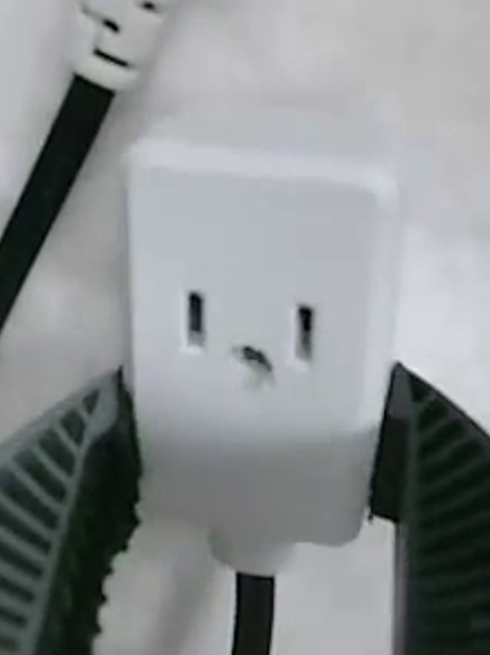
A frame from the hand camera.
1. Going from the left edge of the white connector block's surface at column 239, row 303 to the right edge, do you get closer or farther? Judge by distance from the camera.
Closer
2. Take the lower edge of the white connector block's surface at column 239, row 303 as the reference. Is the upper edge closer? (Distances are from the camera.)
Yes
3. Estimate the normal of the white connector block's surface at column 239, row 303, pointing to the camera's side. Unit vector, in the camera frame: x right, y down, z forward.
(-0.17, 0.47, -0.87)
